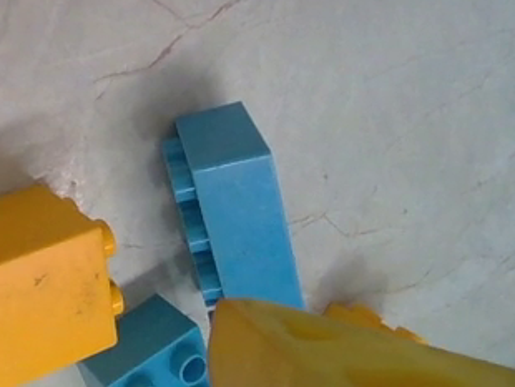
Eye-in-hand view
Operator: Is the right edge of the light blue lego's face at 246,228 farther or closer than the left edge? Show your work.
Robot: Normal (right, down, forward): [0.25, 0.49, -0.84]
Result: Farther
